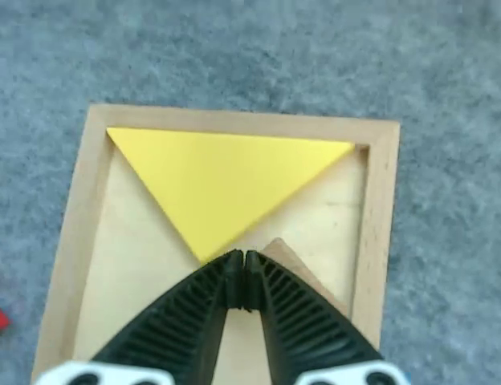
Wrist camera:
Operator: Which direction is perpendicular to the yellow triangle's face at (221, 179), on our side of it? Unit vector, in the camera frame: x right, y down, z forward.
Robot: (-0.21, -0.18, -0.96)
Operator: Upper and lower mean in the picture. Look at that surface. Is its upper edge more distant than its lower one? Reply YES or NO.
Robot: YES
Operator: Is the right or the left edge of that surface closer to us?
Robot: right
